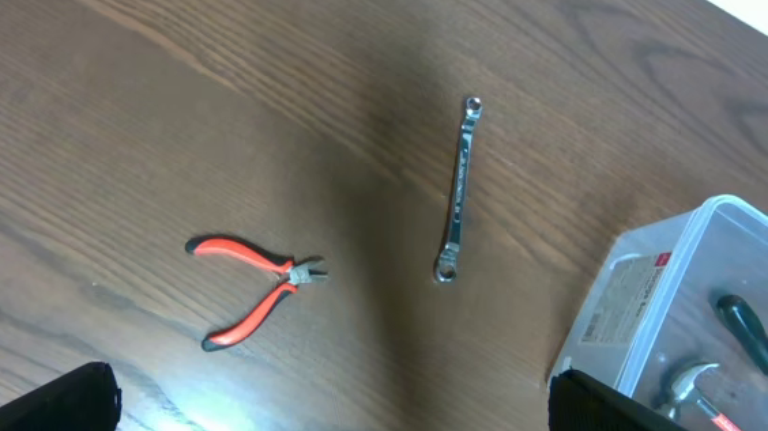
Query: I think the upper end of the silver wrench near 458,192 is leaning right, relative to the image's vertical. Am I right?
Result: Yes.
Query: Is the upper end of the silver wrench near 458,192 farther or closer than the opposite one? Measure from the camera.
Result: Farther.
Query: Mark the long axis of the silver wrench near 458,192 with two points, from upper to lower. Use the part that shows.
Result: 472,97 and 445,282
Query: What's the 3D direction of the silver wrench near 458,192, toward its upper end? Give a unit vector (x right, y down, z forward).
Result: [0.17, -0.94, 0.28]
